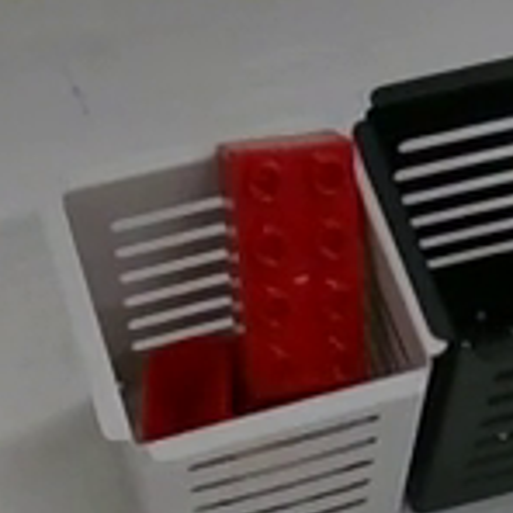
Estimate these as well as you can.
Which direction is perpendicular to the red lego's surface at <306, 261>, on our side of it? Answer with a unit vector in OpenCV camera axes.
x=0.12, y=0.19, z=-0.97
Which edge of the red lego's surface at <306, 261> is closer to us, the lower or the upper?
the upper edge
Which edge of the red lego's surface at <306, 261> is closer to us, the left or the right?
the left edge
